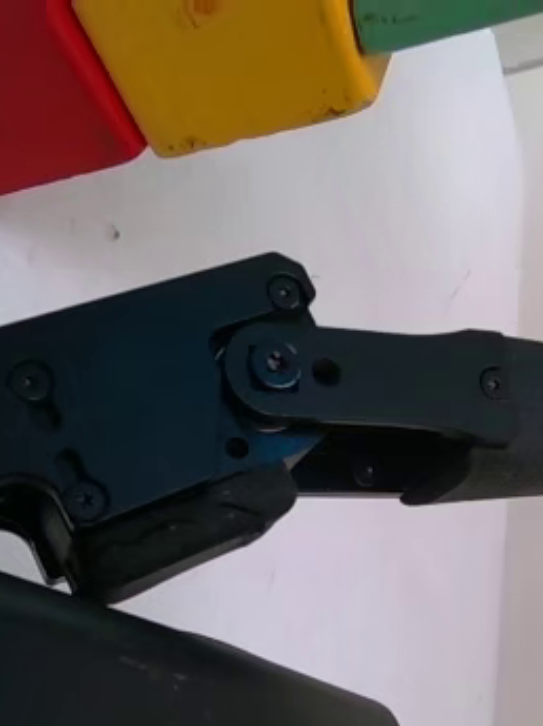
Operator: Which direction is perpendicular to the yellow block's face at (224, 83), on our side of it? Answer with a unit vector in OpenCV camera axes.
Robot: [-0.18, 0.78, -0.59]
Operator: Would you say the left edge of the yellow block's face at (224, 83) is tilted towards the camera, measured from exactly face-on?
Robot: No.
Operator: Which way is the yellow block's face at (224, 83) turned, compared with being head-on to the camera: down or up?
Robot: Down.
